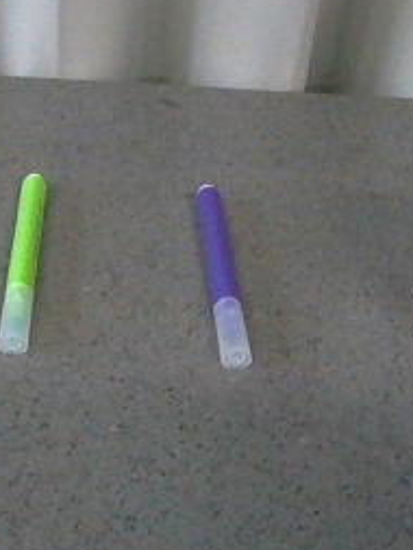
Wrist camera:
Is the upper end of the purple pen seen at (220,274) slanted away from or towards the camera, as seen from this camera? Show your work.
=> Ends: upper (204,185); lower (237,367)
Axis, lower to upper (right, down, forward): [-0.10, -0.69, 0.71]
Result: away from the camera
